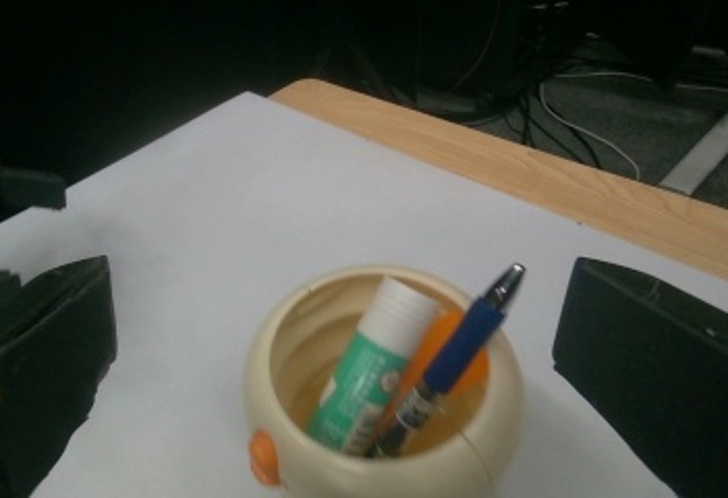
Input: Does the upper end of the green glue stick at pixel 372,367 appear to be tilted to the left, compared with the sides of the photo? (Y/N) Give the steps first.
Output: Ends: upper 414,289; lower 329,448
Result: N
